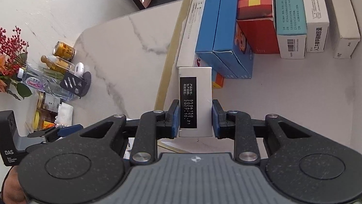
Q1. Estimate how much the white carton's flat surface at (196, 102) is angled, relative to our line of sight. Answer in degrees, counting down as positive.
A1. 0

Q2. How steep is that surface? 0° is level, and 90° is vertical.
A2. 29°

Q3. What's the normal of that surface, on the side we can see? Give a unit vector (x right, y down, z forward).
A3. x=-0.13, y=0.00, z=-0.99

